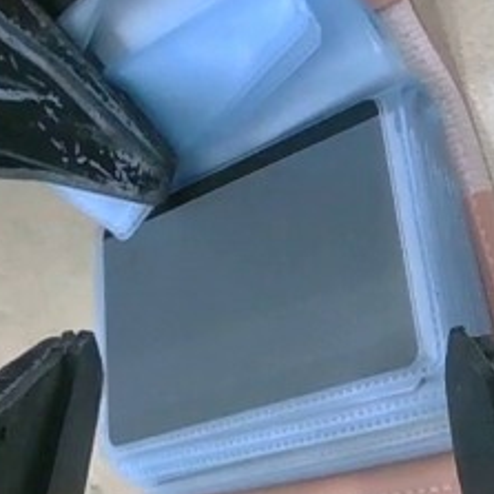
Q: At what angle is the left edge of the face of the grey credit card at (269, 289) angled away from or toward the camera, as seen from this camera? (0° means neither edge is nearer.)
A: 40° away from the camera.
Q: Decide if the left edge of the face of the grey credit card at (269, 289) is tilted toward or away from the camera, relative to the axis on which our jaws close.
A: Away from the camera.
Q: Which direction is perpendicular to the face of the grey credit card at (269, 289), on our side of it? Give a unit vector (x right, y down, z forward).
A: (-0.66, -0.11, -0.74)
